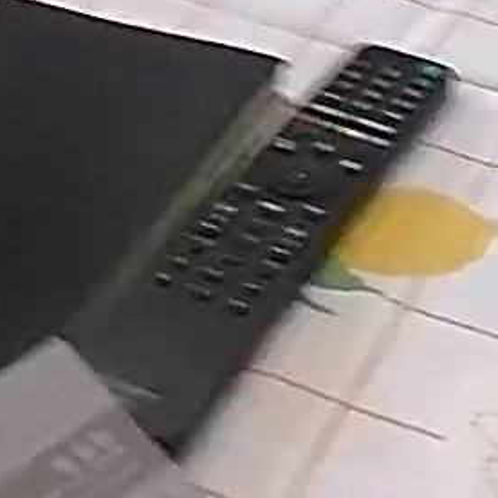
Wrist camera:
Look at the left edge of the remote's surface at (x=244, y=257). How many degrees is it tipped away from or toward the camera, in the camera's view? toward by 6 degrees
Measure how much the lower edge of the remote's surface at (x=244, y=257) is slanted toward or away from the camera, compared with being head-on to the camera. toward by 50 degrees
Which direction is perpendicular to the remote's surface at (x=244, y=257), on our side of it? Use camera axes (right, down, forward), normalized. x=0.07, y=-0.77, z=-0.64
